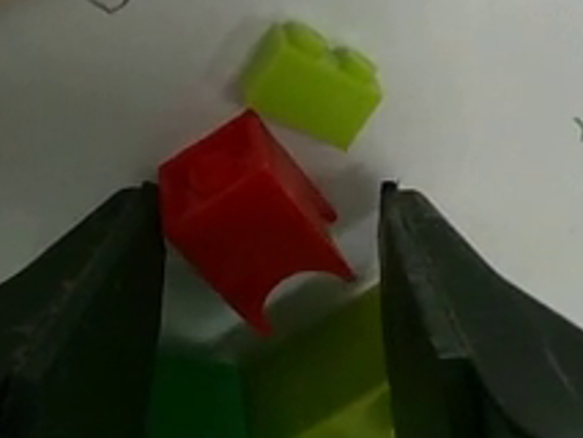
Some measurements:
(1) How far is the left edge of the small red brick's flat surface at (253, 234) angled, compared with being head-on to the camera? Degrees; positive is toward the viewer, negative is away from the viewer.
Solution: 7
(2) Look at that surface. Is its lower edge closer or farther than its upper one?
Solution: farther
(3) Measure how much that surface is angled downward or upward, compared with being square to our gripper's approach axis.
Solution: 21 degrees upward
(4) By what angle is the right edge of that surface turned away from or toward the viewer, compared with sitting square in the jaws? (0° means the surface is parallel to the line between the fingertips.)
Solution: 8 degrees away from the viewer
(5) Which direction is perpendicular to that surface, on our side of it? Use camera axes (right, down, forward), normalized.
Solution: [0.12, 0.59, -0.80]
